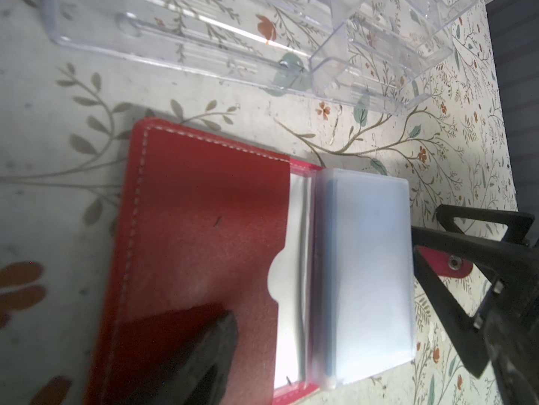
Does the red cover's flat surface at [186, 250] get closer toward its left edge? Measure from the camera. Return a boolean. True
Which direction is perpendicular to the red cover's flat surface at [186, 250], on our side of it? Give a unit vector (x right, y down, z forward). x=0.48, y=-0.07, z=-0.87
